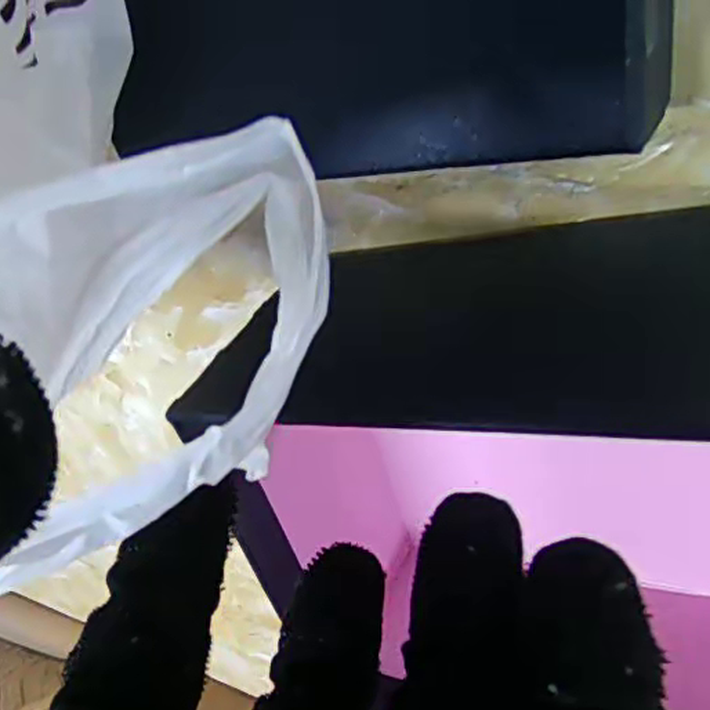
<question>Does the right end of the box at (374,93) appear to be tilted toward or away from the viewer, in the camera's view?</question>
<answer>toward the viewer</answer>
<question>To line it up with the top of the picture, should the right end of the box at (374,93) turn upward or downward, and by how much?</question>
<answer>turn it upward by 3 degrees</answer>
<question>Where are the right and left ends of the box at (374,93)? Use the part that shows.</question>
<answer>(664,109) and (113,79)</answer>
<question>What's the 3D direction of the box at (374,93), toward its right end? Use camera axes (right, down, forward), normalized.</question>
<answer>(0.90, 0.23, -0.36)</answer>
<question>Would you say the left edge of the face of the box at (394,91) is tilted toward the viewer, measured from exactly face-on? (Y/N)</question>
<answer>N</answer>
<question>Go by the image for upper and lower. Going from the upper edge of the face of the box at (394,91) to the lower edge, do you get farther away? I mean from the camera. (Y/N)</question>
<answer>Y</answer>
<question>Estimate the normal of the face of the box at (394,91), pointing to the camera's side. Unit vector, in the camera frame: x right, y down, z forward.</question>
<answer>(-0.43, 0.54, -0.72)</answer>
